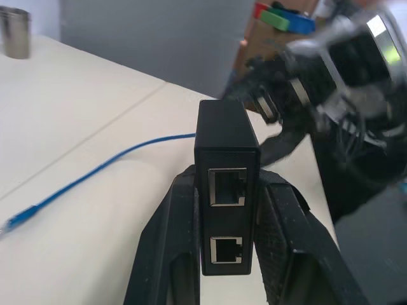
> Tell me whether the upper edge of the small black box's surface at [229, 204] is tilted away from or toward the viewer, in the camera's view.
toward
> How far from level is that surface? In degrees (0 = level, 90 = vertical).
77 deg
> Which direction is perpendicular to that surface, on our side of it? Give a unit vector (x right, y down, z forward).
[-0.06, 0.35, -0.94]
